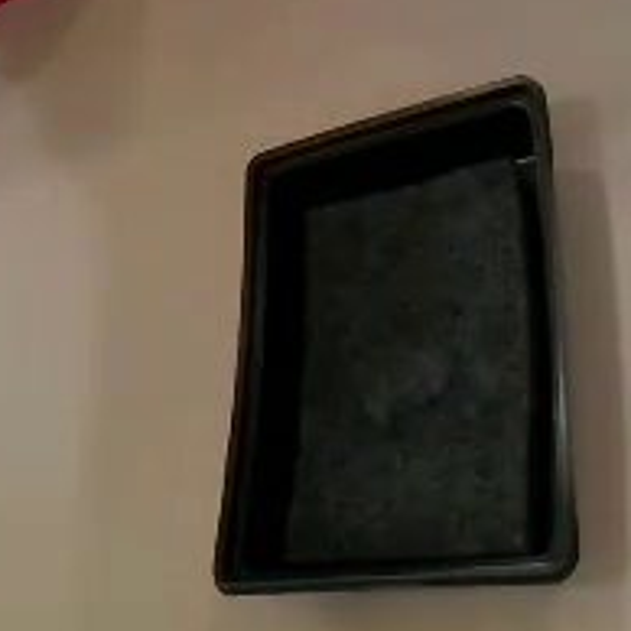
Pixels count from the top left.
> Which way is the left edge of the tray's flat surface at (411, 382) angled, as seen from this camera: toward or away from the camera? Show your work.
Normal (right, down, forward): (-0.50, -0.48, -0.72)
Result: Away from the camera
